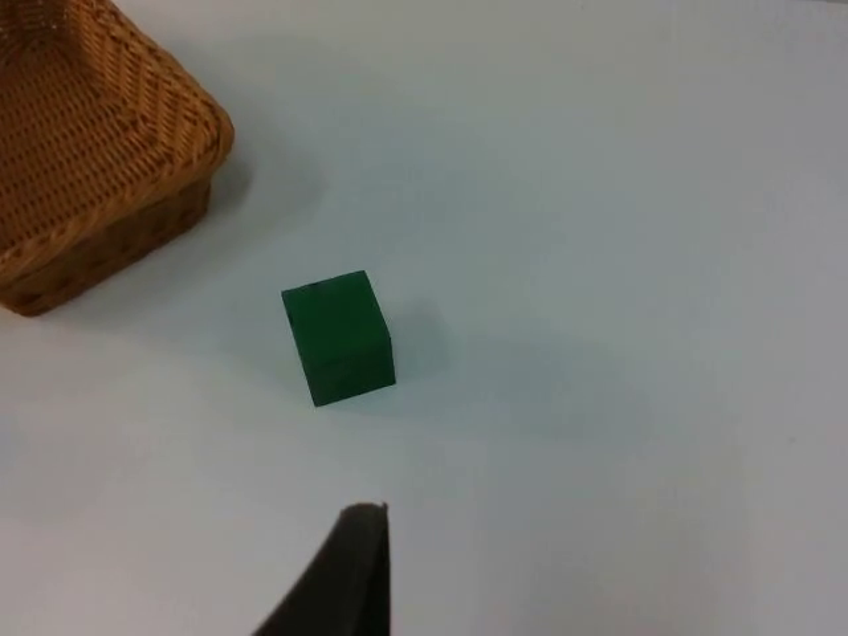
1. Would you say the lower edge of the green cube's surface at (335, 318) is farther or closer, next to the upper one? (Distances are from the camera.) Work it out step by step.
Normal (right, down, forward): [0.00, -0.58, -0.81]
Result: closer
